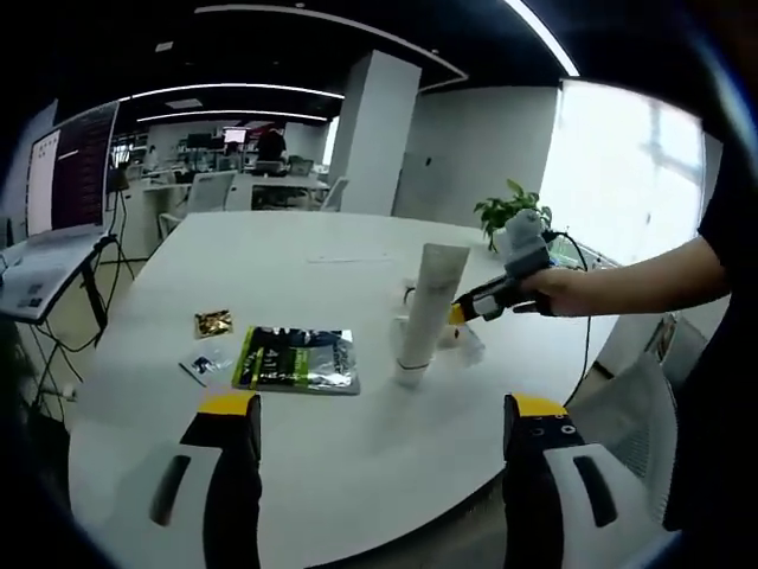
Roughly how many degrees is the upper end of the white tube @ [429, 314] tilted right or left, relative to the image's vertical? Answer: 16° right
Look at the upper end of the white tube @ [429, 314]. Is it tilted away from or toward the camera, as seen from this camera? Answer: toward the camera
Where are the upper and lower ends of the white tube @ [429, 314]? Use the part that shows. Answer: [448, 242] and [407, 384]
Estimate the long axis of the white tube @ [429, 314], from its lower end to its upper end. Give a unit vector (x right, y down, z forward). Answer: (0.15, -0.90, -0.42)
